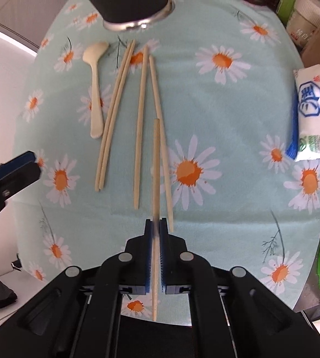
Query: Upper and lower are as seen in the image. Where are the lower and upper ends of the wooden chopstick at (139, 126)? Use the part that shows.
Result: (136, 209) and (146, 45)
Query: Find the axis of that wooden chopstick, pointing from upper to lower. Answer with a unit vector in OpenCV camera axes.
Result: [-0.04, 1.00, 0.02]
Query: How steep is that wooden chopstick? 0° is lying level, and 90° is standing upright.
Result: 0 degrees
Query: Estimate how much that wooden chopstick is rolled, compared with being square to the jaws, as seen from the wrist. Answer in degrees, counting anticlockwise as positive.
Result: -2
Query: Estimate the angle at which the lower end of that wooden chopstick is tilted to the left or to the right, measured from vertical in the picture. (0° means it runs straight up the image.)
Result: To the left by 4 degrees
